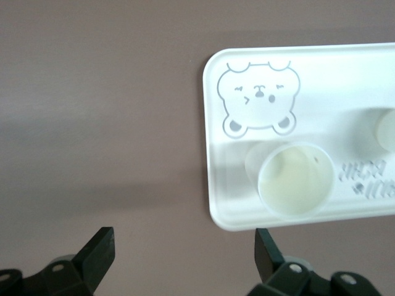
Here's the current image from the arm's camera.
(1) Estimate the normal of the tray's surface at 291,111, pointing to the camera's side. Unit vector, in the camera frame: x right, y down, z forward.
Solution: x=0.09, y=0.17, z=-0.98
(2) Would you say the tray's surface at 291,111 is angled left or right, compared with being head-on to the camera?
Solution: right
